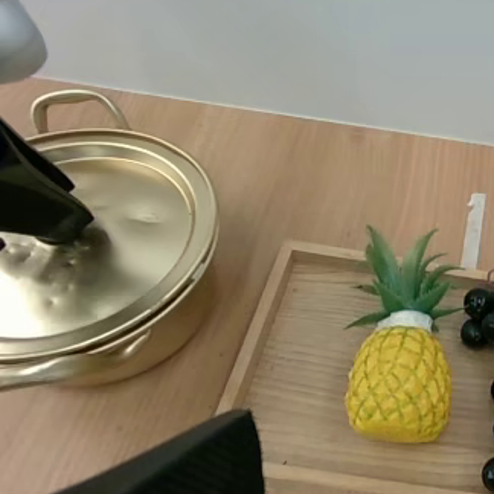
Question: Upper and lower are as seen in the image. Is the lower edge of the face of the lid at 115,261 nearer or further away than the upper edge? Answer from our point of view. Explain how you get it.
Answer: Normal (right, down, forward): (-0.17, -0.59, -0.79)
Result: Nearer

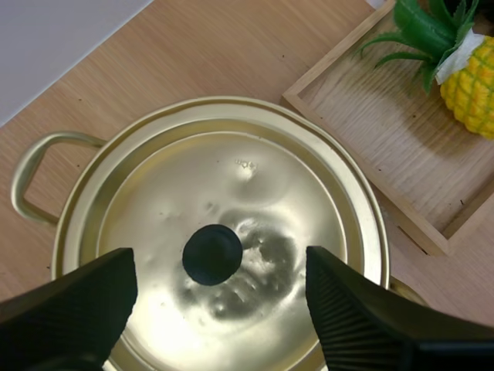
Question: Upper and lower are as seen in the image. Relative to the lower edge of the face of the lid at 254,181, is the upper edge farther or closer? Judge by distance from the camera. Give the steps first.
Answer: Normal (right, down, forward): (-0.01, -0.20, -0.98)
Result: Farther

